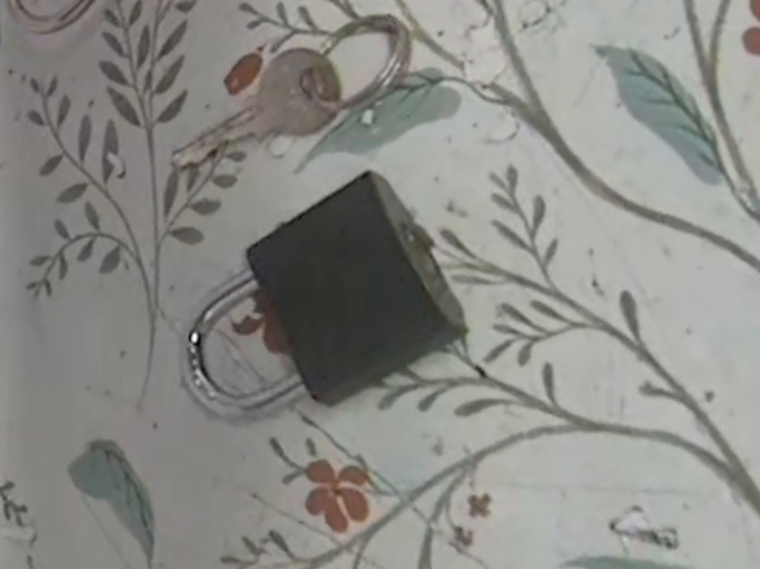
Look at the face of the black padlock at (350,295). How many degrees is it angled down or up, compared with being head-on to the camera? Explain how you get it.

Normal (right, down, forward): [-0.45, -0.15, -0.88]
Result: 10° up.

